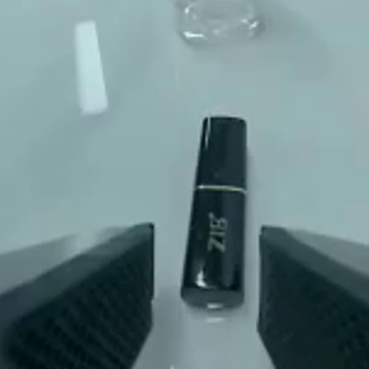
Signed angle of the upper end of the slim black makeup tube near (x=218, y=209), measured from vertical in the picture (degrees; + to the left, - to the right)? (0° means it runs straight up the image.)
-4
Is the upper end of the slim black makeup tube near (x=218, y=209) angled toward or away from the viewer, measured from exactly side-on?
away from the viewer
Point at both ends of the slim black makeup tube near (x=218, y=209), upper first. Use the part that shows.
(x=224, y=117) and (x=212, y=307)
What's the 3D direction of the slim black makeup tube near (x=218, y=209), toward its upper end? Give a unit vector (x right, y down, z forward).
(0.12, -0.86, 0.50)
